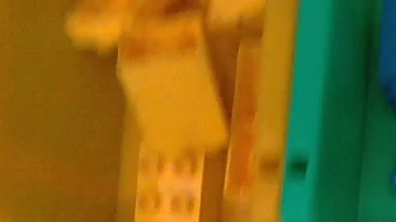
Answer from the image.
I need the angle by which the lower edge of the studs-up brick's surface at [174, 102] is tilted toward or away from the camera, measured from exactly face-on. away from the camera by 32°
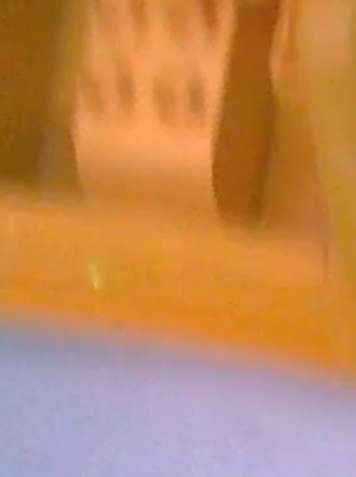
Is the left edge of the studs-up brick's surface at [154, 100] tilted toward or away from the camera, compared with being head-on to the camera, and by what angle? away from the camera by 34°
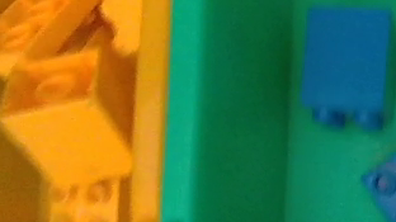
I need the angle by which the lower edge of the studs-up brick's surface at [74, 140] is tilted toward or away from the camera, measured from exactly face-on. away from the camera by 44°
